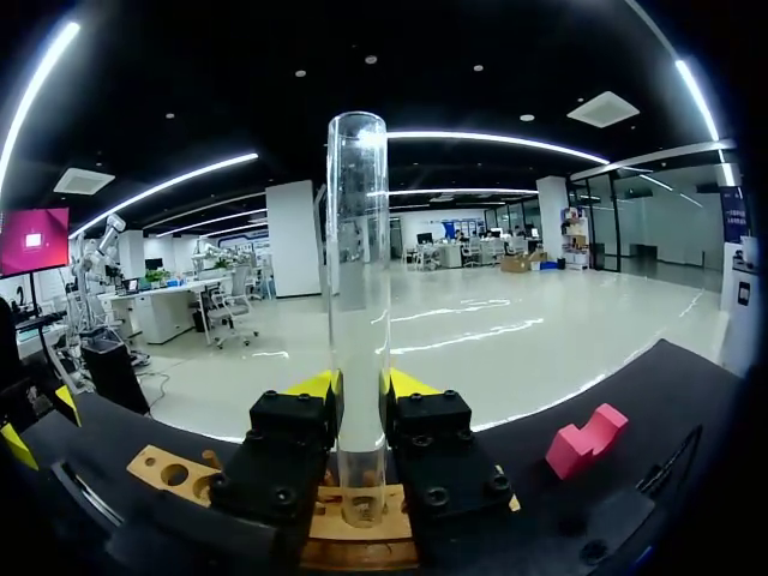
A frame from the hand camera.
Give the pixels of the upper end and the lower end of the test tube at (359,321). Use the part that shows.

(357,112) and (365,527)

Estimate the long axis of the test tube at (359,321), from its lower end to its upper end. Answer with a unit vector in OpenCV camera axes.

x=-0.01, y=-1.00, z=-0.05

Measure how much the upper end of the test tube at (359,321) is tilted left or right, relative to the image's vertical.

1 degree left

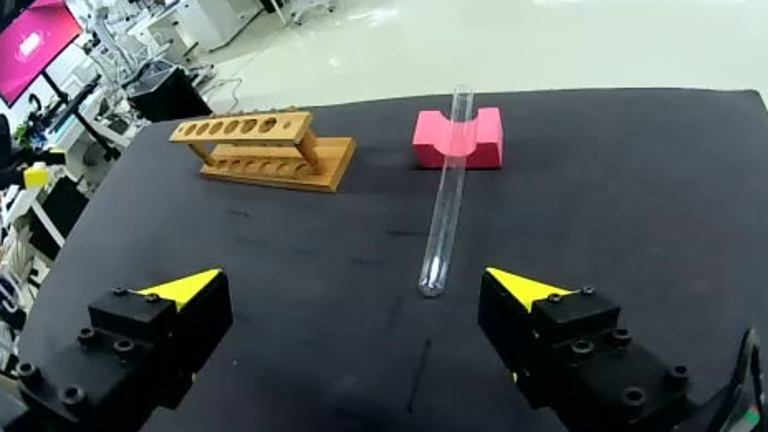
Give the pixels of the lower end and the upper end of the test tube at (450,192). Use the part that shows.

(428,297) and (466,85)

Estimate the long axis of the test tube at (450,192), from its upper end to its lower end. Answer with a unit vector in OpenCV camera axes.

x=-0.24, y=0.93, z=-0.27

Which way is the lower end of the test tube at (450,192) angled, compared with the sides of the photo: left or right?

left

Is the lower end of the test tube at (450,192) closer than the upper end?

yes

